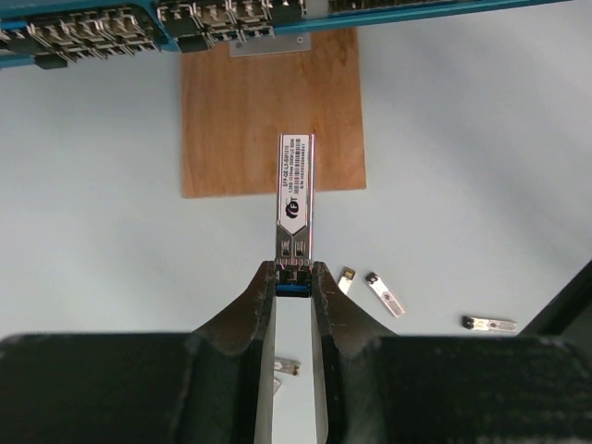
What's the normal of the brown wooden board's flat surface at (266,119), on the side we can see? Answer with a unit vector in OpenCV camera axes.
x=-0.06, y=-0.05, z=-1.00

